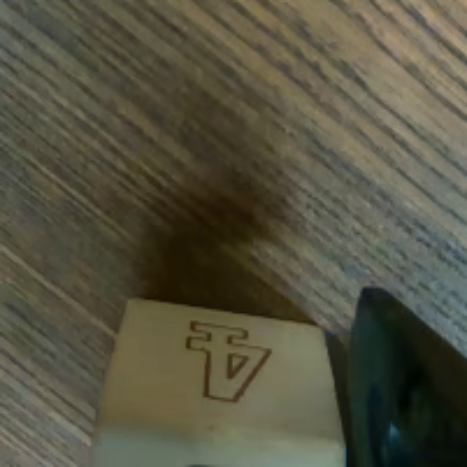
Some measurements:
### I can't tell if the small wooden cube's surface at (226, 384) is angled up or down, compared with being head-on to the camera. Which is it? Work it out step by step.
Normal (right, down, forward): (0.13, -0.93, -0.35)
Result: Up

